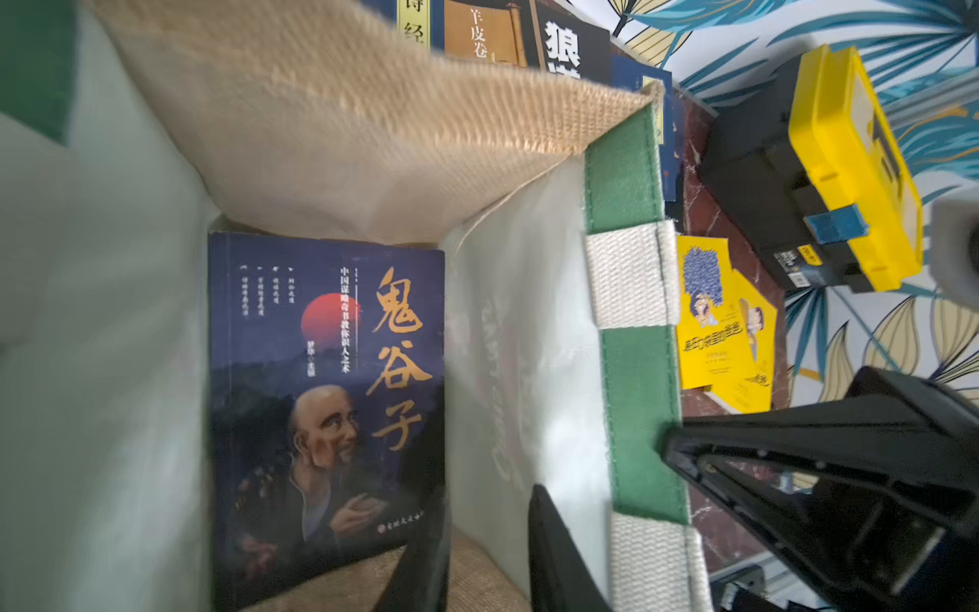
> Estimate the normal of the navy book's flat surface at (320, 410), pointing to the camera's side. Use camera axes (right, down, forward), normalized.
[0.53, -0.02, -0.85]
